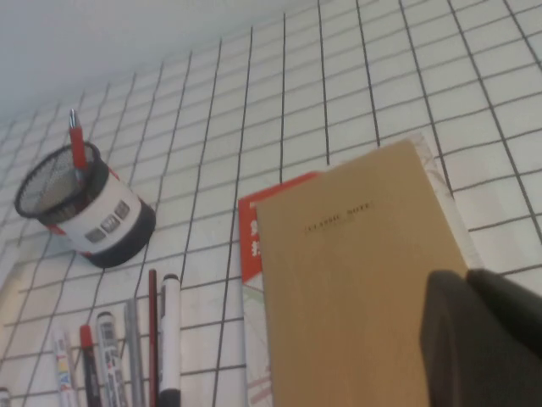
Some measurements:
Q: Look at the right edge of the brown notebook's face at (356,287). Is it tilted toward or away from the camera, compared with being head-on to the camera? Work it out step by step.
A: Normal (right, down, forward): [-0.44, -0.59, -0.68]
Result: Toward
